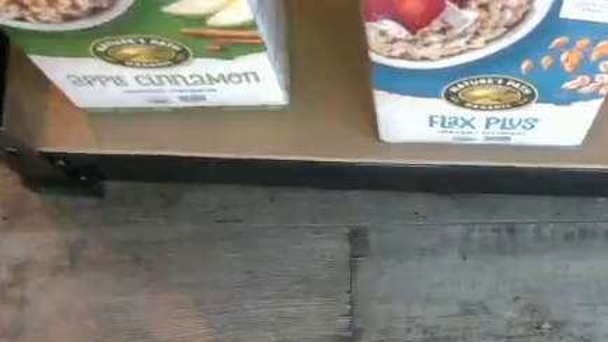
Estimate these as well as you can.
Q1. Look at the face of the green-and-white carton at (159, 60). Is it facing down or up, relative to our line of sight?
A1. Down

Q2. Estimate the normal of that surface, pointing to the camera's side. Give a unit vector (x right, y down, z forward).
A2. (0.01, 0.95, -0.30)

